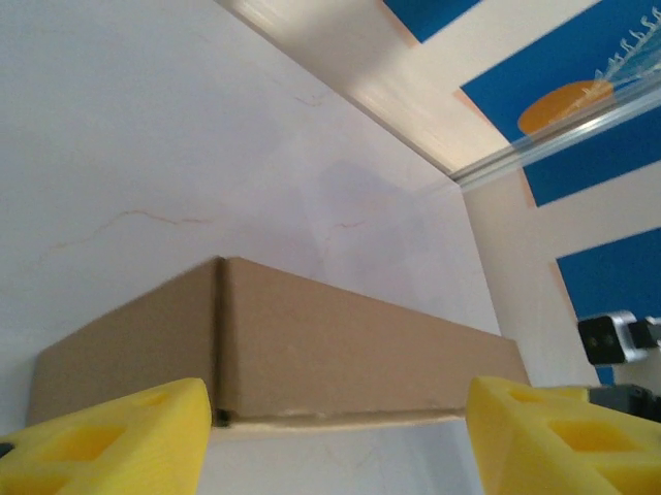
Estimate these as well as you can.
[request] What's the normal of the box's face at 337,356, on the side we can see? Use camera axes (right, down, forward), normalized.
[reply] x=0.72, y=-0.47, z=-0.51
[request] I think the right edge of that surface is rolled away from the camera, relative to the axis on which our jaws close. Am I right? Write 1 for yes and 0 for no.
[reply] 1
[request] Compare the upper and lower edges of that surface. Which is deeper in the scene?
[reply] the upper edge
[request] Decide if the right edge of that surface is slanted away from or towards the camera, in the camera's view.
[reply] away from the camera
